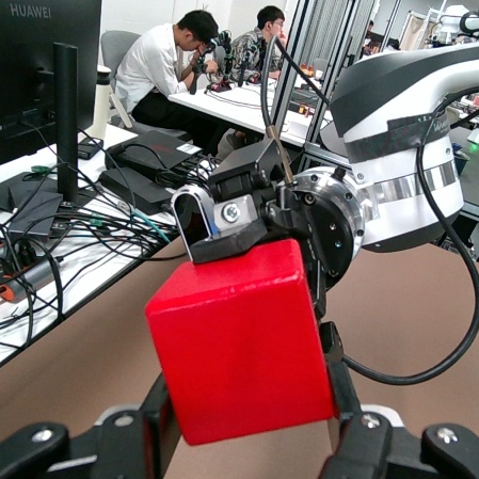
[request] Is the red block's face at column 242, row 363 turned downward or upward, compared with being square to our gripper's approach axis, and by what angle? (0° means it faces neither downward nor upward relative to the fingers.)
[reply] Down by 6 deg.
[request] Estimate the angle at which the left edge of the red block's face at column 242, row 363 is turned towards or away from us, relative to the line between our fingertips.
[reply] Towards by 1 deg.
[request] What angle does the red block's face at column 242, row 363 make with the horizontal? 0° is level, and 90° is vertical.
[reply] 74 deg.
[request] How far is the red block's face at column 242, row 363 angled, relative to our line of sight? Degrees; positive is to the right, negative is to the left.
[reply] -4
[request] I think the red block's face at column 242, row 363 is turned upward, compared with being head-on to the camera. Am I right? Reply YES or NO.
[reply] NO
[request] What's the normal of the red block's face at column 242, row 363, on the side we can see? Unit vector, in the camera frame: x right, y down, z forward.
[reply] [-0.08, 0.23, -0.97]
